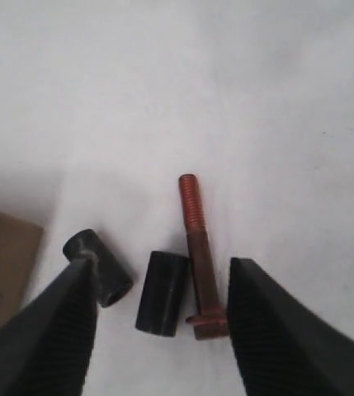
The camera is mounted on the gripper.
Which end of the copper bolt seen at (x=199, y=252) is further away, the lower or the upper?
Upper.
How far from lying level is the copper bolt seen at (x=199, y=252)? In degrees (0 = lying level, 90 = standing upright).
6 degrees.
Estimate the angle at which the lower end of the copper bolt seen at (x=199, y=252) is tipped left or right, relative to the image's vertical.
Right by 9 degrees.
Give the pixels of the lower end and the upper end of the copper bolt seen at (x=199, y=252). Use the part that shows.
(x=213, y=338) and (x=186, y=174)
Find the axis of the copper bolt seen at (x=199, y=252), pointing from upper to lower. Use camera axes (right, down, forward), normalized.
[0.14, 0.92, -0.37]
